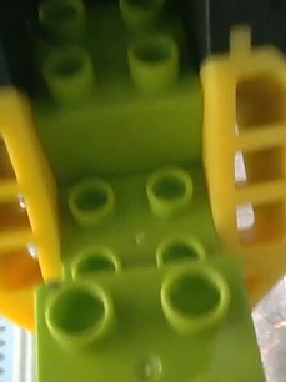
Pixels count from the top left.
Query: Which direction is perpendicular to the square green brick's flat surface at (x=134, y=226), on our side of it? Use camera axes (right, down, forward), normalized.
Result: (-0.09, -0.48, -0.87)
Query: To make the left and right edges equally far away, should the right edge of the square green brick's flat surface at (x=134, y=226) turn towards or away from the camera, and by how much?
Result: turn it away from the camera by 7°
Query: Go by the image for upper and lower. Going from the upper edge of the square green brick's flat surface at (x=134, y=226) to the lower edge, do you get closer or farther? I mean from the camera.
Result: closer
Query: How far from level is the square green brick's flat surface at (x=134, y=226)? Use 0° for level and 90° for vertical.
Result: 40°
